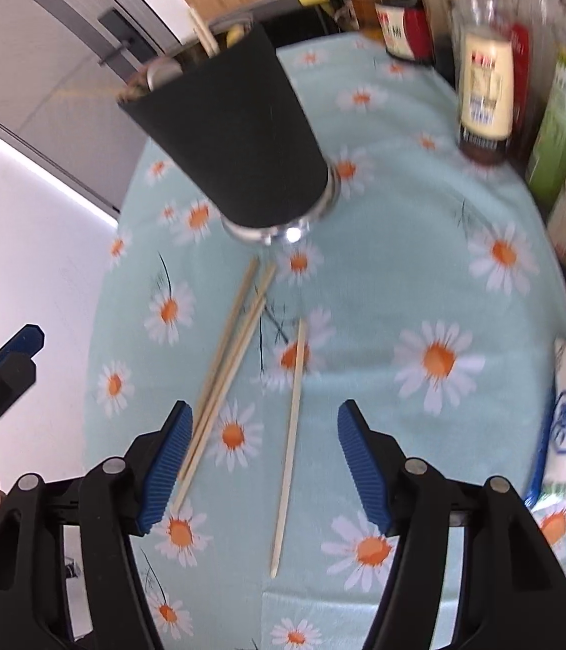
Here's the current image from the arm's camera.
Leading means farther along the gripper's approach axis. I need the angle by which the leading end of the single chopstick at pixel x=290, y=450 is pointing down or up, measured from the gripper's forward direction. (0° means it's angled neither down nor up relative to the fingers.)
Up by 60°.
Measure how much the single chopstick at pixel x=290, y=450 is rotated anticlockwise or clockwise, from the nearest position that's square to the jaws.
Clockwise by 7°.
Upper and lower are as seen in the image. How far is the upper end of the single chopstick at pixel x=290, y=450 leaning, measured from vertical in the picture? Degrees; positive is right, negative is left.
7
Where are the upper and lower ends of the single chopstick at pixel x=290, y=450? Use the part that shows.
x=303, y=319 and x=272, y=578
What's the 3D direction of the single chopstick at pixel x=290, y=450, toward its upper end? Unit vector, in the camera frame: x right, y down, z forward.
x=0.09, y=-0.95, z=0.28
